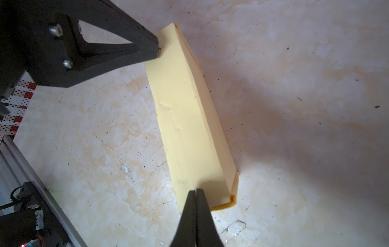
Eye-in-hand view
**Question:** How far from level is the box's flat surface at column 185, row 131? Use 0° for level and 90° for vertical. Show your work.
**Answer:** Normal (right, down, forward): x=-0.32, y=-0.13, z=-0.94
Up: x=-0.34, y=-0.13, z=-0.93
Result: 1 degree

